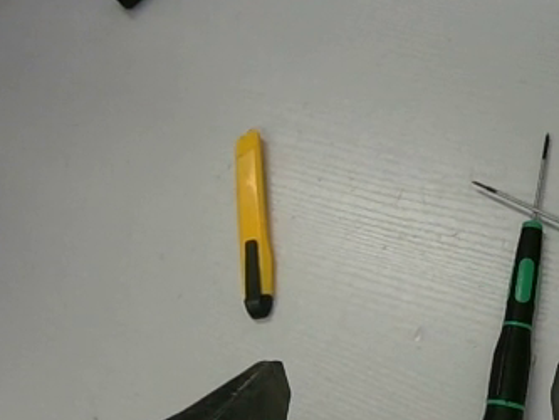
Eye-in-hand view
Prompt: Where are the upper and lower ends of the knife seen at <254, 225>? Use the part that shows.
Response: <247, 130> and <261, 318>

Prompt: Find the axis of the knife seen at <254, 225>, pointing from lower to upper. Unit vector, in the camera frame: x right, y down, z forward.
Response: [-0.07, -0.90, 0.44]

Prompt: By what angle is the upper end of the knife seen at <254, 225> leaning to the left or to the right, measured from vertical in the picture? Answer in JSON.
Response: {"direction": "left", "degrees": 4}

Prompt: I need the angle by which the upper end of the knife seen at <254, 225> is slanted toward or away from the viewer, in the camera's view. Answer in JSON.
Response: {"direction": "away", "degrees": 25}

